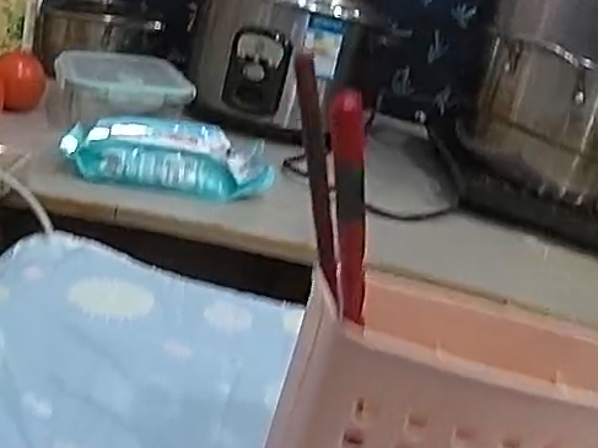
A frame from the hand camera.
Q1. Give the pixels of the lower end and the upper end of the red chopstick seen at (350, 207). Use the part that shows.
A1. (352, 324) and (345, 90)

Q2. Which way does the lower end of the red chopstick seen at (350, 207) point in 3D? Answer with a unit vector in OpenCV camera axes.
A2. [0.06, 0.84, 0.54]

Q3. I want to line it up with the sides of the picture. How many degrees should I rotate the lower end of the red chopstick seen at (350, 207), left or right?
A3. turn it left by 2 degrees

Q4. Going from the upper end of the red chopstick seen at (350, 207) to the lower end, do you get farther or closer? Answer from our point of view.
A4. farther

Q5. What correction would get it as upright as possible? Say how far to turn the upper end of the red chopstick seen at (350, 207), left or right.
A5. turn it right by 16 degrees

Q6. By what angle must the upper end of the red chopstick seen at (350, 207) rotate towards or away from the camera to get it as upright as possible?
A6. turn it away from the camera by 14 degrees

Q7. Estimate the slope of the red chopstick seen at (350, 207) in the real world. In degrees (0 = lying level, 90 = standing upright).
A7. 69 degrees

